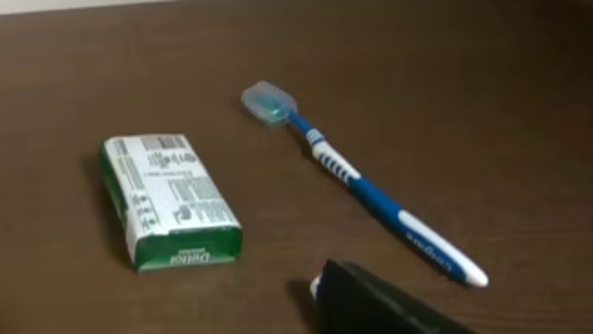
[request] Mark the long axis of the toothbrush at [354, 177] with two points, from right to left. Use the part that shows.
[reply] [479, 290] and [251, 85]
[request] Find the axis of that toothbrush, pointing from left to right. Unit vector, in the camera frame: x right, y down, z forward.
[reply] x=0.53, y=0.58, z=-0.63
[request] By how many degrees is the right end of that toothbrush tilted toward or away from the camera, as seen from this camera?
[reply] Toward by 37 degrees.
